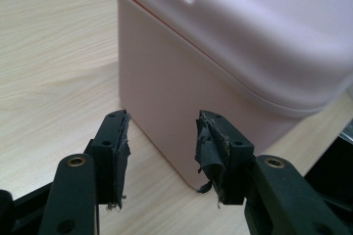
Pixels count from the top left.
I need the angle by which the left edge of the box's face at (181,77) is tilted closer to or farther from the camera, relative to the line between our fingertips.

Farther from the camera by 52°.

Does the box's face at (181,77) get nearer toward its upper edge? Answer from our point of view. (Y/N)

Y

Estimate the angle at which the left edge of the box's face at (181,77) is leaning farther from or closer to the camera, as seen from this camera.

Farther from the camera by 49°.

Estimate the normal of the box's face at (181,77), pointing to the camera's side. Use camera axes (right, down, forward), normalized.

(-0.72, 0.44, -0.53)

